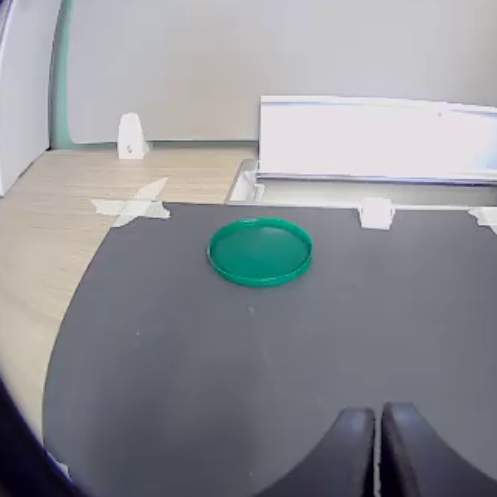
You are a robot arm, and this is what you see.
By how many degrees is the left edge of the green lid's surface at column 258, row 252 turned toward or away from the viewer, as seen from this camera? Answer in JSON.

{"direction": "away", "degrees": 7}

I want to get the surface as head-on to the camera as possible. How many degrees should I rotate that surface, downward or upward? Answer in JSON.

{"turn": "down", "degrees": 54}

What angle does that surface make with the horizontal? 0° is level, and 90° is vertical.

1°.

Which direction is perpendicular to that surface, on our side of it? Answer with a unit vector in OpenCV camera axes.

x=-0.08, y=-0.82, z=-0.57

